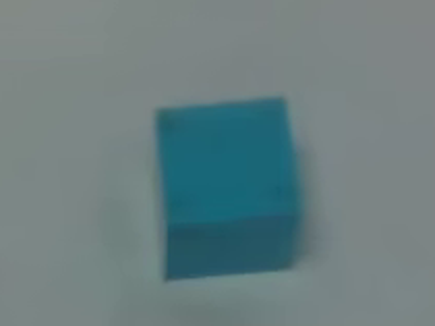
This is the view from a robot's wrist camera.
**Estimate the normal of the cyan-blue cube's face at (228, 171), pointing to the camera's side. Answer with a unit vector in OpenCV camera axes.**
x=0.05, y=-0.50, z=-0.87

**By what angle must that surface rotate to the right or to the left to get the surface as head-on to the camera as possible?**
Turn it left by 4°

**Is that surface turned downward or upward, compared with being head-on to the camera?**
Up

